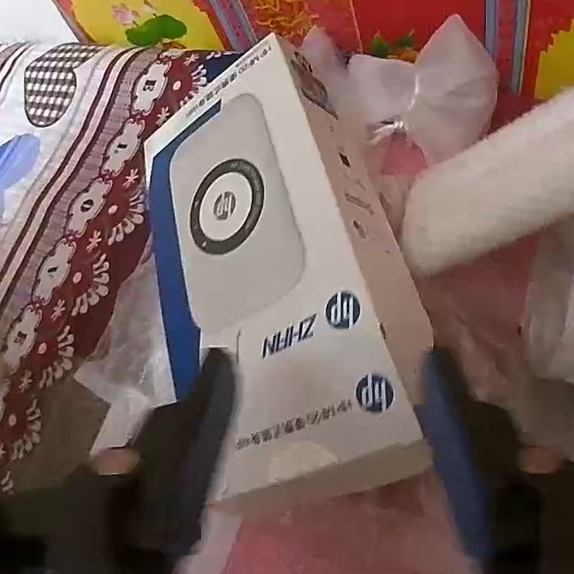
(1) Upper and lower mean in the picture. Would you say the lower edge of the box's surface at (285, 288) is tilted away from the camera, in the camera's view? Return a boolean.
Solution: False
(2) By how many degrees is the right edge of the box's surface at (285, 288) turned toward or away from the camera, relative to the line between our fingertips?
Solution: 31° toward
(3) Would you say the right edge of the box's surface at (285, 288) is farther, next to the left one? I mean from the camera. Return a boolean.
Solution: False
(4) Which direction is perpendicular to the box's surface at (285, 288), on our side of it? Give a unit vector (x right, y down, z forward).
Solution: [-0.58, -0.22, -0.78]
